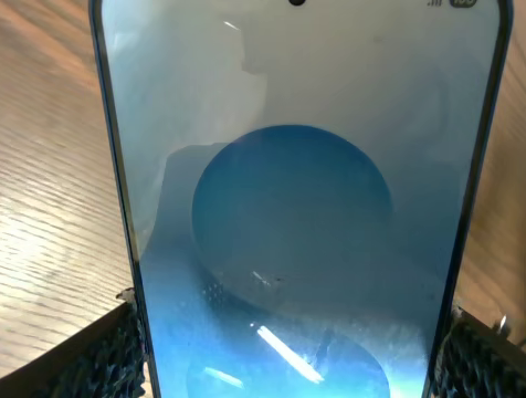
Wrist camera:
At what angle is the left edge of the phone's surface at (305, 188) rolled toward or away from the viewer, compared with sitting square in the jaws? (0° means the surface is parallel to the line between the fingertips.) 2° away from the viewer
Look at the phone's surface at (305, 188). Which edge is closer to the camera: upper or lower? The upper edge
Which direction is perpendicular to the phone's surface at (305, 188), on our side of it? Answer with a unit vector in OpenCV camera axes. [-0.13, 0.33, -0.94]
